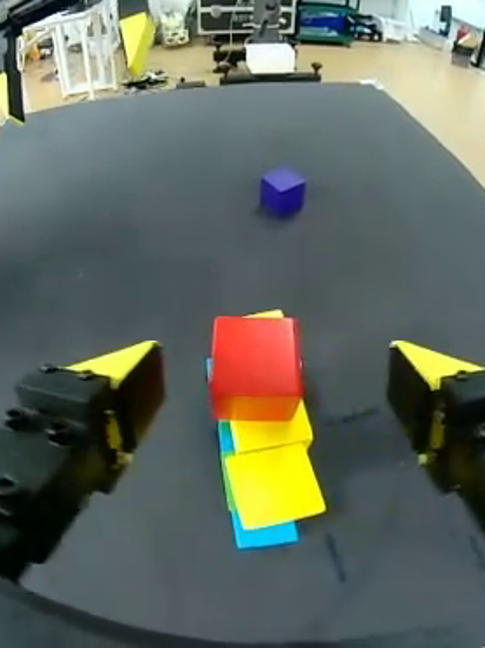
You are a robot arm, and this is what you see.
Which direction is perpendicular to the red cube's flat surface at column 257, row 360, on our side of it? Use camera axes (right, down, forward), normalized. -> [-0.02, -0.50, -0.86]
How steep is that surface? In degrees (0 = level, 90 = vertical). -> 2°
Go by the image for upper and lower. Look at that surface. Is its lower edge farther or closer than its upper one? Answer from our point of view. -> closer
